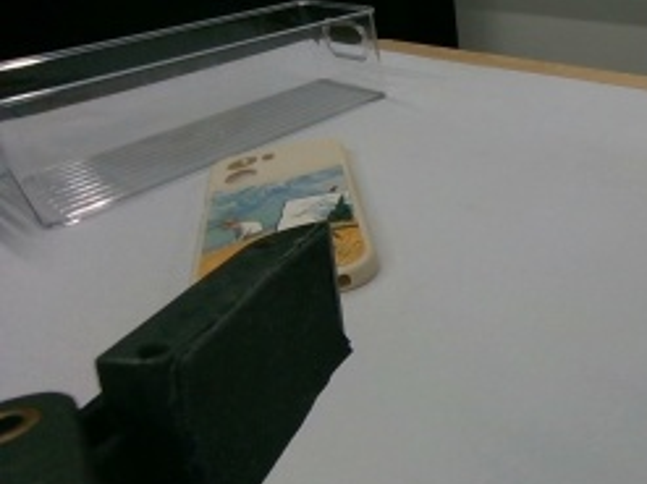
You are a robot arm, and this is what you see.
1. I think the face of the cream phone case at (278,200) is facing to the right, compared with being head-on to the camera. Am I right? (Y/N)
N
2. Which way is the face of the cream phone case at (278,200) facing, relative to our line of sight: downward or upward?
Upward.
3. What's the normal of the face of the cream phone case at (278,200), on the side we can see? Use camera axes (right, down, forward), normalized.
[-0.25, -0.83, -0.49]
